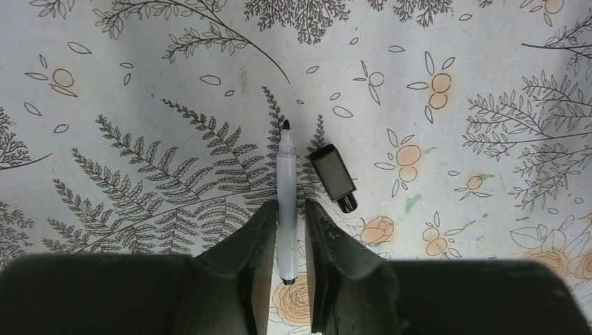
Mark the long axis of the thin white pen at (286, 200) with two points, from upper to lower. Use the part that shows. (285, 119) and (288, 284)
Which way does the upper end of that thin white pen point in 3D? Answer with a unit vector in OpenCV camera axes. x=0.00, y=-0.95, z=-0.30
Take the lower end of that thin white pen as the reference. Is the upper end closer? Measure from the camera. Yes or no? Yes.
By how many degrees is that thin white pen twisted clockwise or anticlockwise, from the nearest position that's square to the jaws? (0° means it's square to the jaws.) 0°.
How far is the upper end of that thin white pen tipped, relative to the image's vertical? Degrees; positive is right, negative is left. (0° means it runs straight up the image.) -1
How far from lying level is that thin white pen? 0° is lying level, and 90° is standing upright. 2°.
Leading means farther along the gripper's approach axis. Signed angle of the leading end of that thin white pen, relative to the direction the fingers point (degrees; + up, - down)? 58
